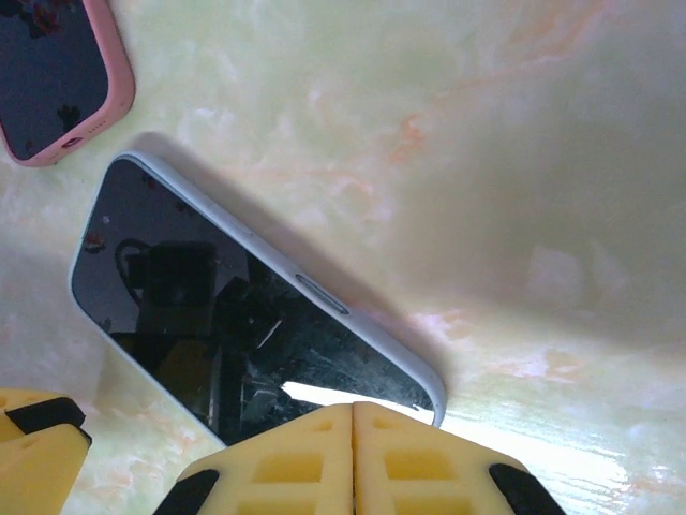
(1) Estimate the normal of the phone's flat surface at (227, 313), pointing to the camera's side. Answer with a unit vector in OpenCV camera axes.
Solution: x=-0.38, y=0.14, z=-0.92
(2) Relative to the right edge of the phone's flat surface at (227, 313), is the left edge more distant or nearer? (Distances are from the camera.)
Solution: More distant.
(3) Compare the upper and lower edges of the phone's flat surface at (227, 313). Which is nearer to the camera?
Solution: The upper edge.
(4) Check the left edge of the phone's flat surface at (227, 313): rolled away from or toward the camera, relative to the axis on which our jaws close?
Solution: Away from the camera.
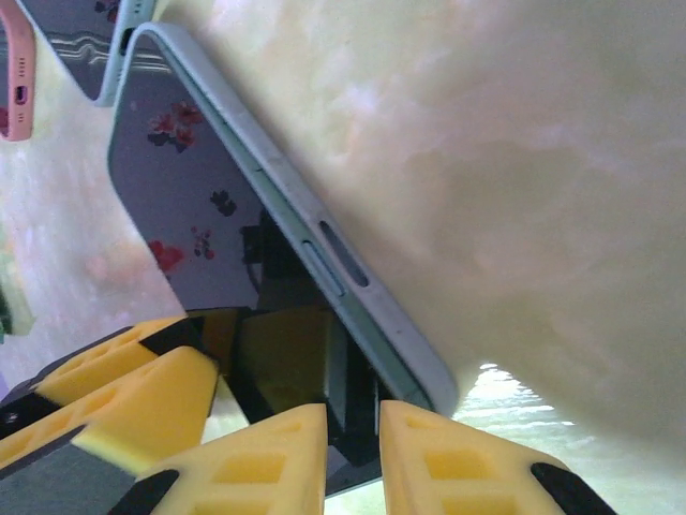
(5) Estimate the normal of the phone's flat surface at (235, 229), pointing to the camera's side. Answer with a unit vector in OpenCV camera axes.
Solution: x=-0.64, y=0.26, z=-0.73
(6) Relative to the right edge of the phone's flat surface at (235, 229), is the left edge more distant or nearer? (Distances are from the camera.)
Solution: More distant.
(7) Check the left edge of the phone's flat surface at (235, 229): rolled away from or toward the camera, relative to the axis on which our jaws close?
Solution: Away from the camera.
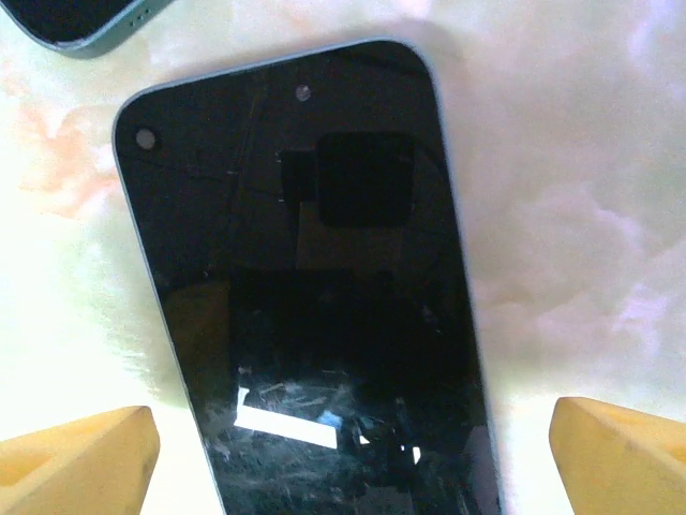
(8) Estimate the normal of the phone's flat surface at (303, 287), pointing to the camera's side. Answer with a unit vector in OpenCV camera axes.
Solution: x=0.00, y=0.20, z=-0.98
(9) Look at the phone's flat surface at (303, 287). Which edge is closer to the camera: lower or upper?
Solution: The upper edge.
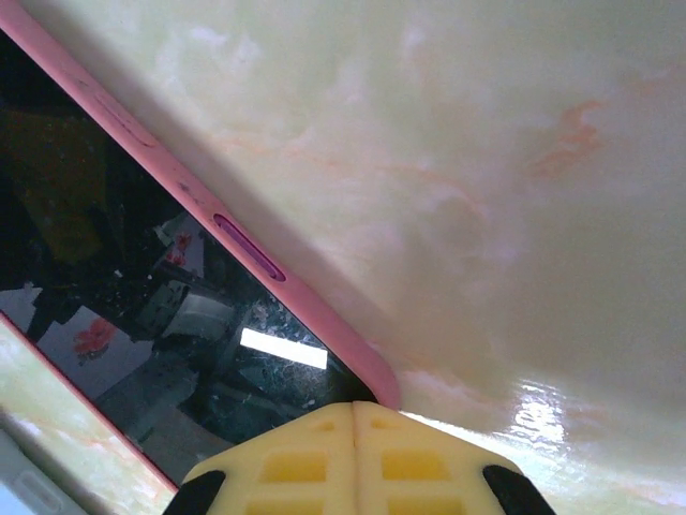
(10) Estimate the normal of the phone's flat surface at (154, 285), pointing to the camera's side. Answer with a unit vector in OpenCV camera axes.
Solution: x=-0.30, y=0.27, z=-0.92
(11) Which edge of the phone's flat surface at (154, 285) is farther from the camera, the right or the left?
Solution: The left edge.
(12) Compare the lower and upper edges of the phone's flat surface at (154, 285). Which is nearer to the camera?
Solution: The upper edge.
